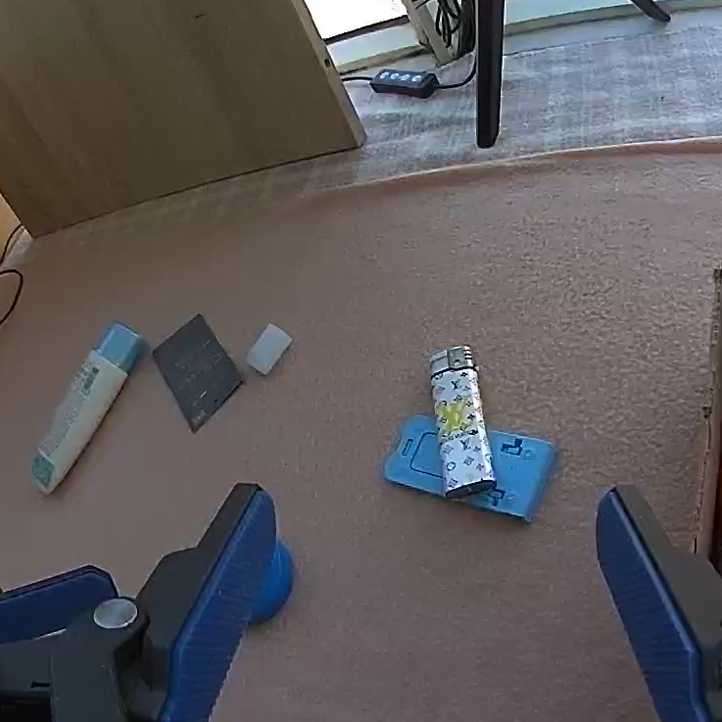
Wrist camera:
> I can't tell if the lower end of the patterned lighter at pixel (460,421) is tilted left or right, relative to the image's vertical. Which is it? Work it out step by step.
Ends: lower (471,496); upper (449,347)
Result: Right.
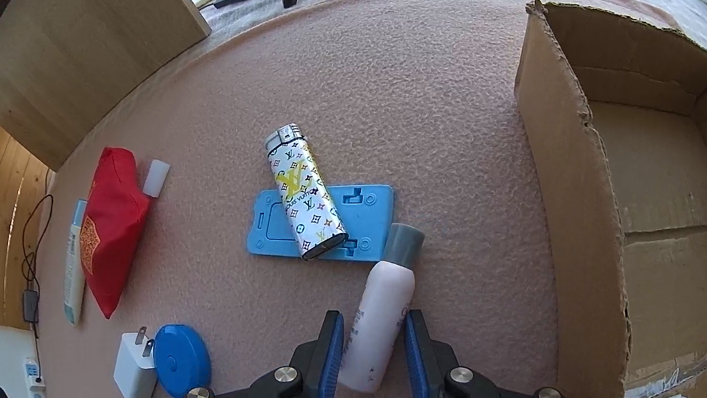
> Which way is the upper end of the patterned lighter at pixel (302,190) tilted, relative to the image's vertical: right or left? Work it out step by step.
Ends: upper (280,127); lower (326,253)
Result: Left.
